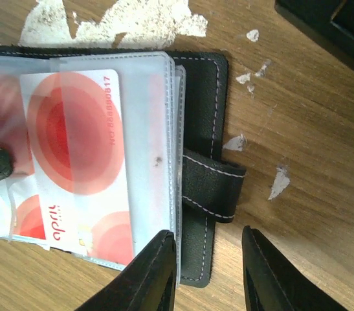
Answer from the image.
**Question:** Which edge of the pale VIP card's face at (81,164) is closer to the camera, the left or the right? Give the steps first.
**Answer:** Normal (right, down, forward): x=-0.43, y=0.21, z=-0.88
Result: Right

